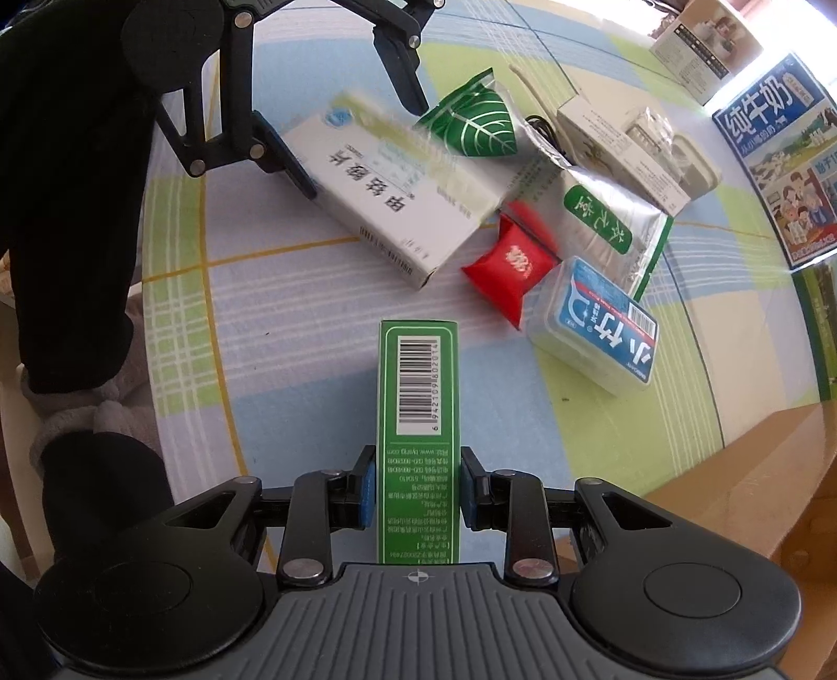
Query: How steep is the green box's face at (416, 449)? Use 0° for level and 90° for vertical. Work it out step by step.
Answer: Normal (right, down, forward): x=0.07, y=-0.30, z=-0.95
Up: x=0.25, y=-0.27, z=-0.93
Result: 11°
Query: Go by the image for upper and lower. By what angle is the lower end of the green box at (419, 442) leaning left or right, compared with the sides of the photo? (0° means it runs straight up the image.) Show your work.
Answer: Ends: lower (420, 564); upper (418, 320)
Result: Right by 1°
